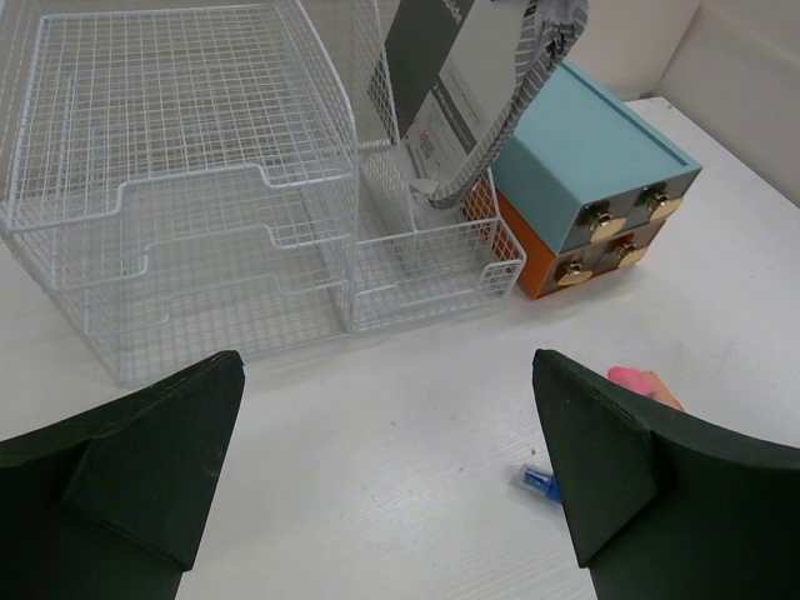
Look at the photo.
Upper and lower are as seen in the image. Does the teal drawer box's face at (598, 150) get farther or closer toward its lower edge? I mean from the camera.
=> closer
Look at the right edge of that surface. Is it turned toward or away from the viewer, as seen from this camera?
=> away from the viewer
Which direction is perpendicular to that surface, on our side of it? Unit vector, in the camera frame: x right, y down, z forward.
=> (0.09, -0.61, -0.79)
